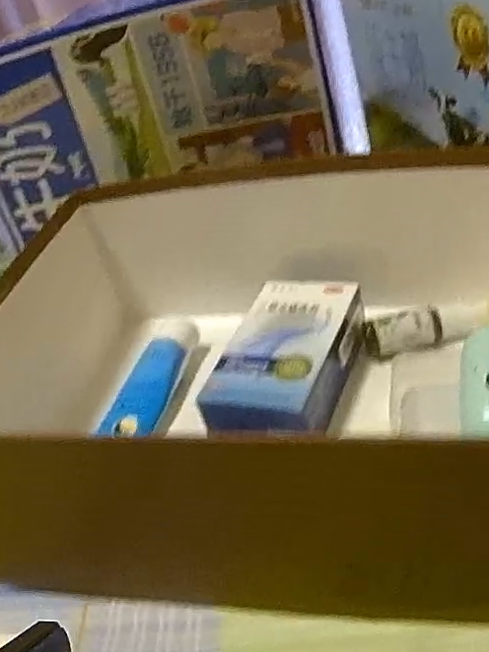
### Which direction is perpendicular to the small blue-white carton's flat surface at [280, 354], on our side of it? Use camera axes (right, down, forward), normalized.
(-0.24, -0.79, -0.57)

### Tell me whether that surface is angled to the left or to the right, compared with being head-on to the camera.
left

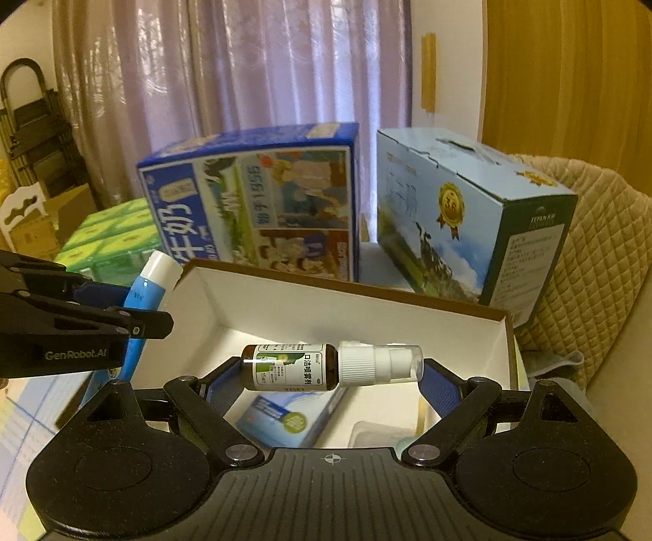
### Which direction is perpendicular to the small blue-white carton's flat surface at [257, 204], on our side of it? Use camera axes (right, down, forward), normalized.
(-0.15, 0.62, -0.77)

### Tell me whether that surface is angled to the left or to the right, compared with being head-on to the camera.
left

